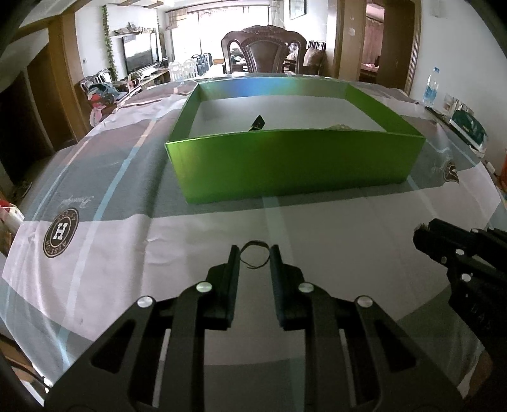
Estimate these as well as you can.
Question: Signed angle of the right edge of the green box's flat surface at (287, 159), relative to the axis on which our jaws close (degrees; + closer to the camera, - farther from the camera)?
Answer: -7

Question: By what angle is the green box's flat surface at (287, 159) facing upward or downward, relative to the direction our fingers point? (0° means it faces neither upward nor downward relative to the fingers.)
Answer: Down by 33 degrees

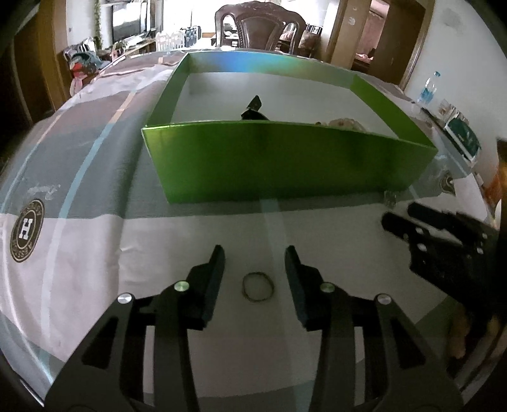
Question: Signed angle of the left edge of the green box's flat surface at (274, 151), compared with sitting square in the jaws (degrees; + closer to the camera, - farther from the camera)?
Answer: 9

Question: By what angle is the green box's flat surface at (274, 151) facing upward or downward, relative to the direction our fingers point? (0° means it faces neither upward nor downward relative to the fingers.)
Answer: Down by 41 degrees

